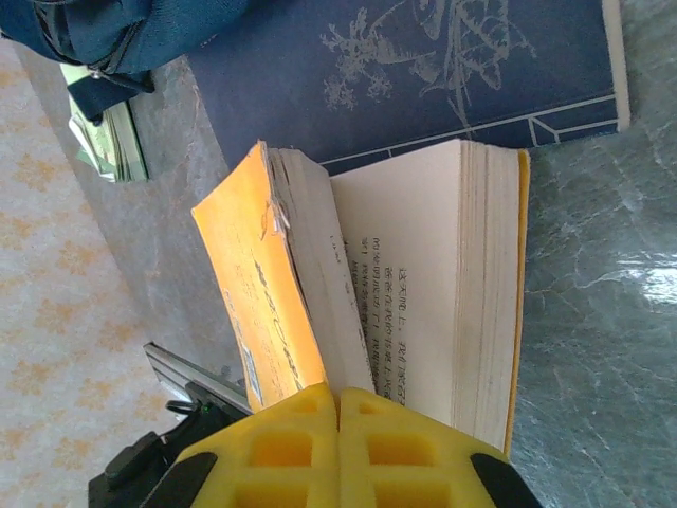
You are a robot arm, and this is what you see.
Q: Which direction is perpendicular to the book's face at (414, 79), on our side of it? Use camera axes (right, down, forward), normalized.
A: [-0.70, 0.39, -0.59]
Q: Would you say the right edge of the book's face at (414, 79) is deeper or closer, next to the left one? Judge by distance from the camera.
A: closer
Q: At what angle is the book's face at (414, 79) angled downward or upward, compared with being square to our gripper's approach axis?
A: downward by 6 degrees
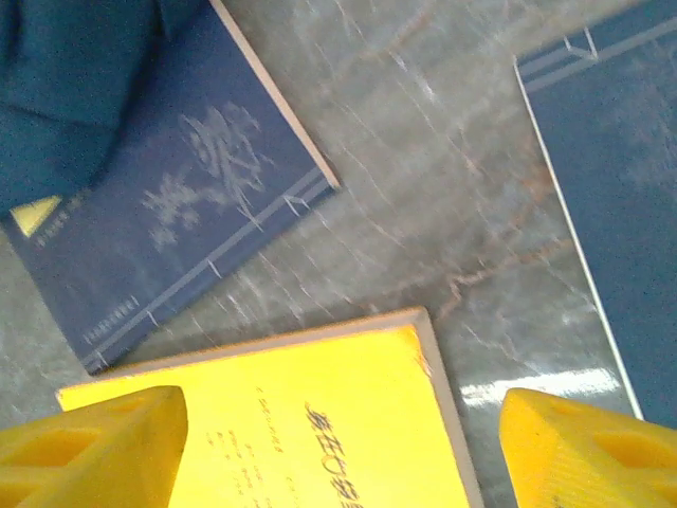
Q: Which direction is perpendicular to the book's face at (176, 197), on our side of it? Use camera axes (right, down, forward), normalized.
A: [-0.38, 0.14, -0.91]
